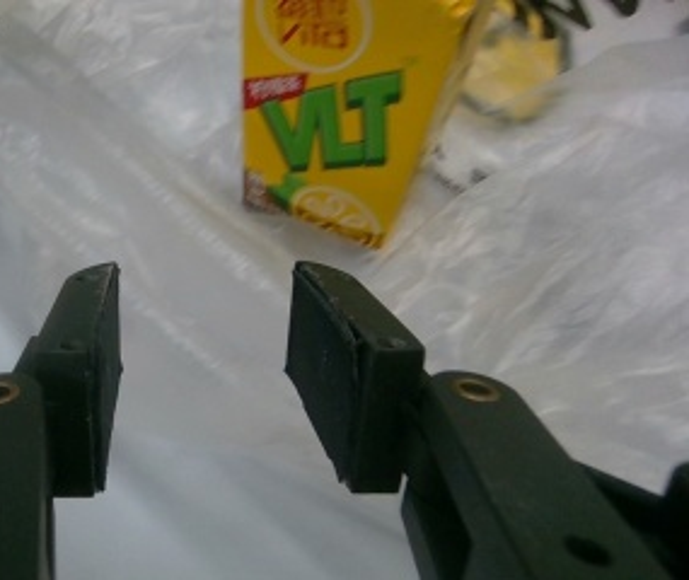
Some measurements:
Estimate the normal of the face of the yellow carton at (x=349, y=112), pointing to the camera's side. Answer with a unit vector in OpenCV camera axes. x=-0.38, y=0.72, z=-0.58
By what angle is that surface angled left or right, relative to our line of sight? 24° left
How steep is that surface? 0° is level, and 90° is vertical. 86°
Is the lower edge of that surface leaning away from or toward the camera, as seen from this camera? away
